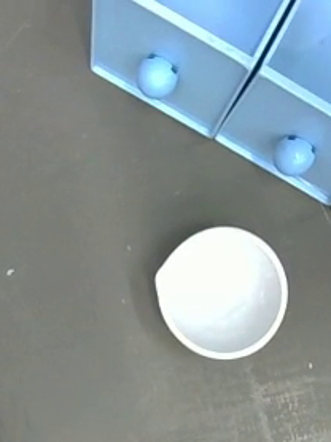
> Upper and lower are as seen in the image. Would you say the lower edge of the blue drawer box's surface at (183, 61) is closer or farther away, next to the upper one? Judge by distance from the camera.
farther away
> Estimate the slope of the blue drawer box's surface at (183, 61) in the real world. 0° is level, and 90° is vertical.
88°
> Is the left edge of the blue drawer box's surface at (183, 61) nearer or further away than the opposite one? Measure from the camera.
further away
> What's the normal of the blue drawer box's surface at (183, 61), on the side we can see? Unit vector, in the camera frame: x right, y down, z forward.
x=-0.46, y=0.85, z=-0.25
